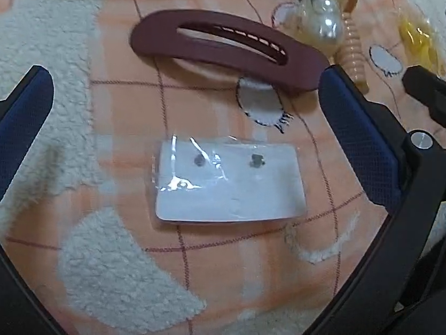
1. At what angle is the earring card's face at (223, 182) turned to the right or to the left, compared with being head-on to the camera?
to the right by 14°
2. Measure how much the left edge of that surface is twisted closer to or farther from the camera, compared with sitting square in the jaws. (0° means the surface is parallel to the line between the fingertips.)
closer to the camera by 7°
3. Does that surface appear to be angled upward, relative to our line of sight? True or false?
true
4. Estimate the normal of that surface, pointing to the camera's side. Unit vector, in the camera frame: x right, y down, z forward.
x=0.23, y=-0.33, z=-0.91
